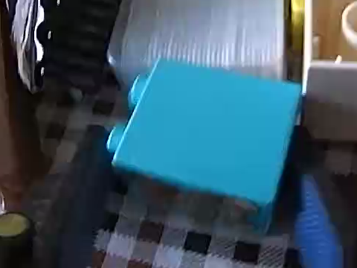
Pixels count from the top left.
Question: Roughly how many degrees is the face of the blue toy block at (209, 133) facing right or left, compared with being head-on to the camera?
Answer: 5° left

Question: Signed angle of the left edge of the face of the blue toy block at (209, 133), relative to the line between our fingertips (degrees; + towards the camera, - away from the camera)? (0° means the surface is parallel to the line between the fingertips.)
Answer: -6

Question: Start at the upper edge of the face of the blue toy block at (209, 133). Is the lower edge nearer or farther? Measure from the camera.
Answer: nearer

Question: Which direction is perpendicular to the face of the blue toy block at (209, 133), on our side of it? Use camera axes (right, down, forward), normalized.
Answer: (-0.13, -0.42, -0.90)

